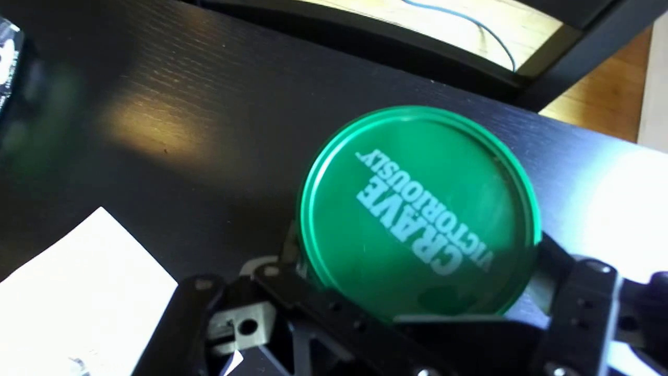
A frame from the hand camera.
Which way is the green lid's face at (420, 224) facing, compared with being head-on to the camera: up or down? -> Up
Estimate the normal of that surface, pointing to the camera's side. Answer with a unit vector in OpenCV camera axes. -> [0.00, -0.28, -0.96]
